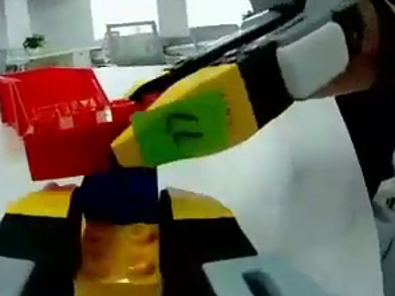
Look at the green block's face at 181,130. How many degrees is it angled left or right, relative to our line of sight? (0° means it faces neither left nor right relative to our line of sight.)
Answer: 4 deg right.
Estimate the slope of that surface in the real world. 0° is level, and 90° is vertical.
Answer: 86 deg.
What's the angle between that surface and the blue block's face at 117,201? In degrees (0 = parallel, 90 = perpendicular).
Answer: 21 deg.
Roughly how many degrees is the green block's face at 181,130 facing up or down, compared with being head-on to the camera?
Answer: 15 deg down.
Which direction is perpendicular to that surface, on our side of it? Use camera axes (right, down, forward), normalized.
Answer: x=0.12, y=0.32, z=-0.94
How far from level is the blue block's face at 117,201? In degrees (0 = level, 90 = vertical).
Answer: 66 deg.
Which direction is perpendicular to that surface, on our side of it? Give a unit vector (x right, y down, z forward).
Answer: x=0.21, y=-0.02, z=-0.98
